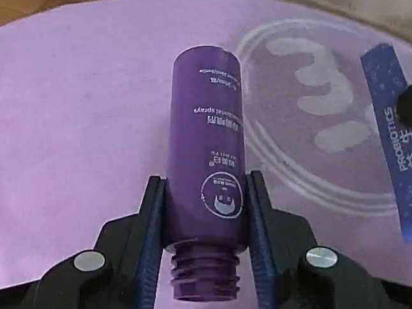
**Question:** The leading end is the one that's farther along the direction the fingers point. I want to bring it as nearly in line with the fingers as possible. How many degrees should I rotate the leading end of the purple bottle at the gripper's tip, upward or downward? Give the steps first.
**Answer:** Ends: upper [209, 45]; lower [206, 302]
Axis, lower to upper (right, down, forward): (0.01, -0.89, 0.45)
Fingers: (-0.01, -0.42, 0.91)
Result: Turn it down by 38 degrees.

